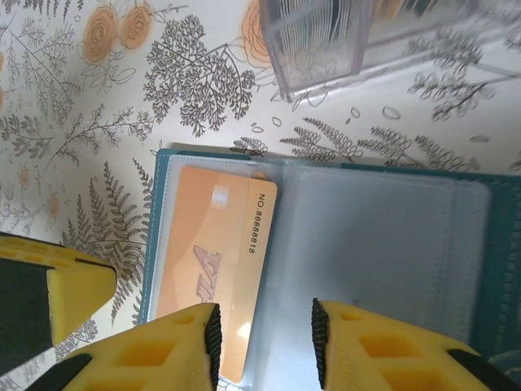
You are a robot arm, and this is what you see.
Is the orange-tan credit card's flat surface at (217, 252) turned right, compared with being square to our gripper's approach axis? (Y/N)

N

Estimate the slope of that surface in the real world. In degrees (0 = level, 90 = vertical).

2 degrees

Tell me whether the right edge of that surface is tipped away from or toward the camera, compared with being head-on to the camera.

Toward

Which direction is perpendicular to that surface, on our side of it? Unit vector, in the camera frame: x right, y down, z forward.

[-0.51, -0.05, -0.86]

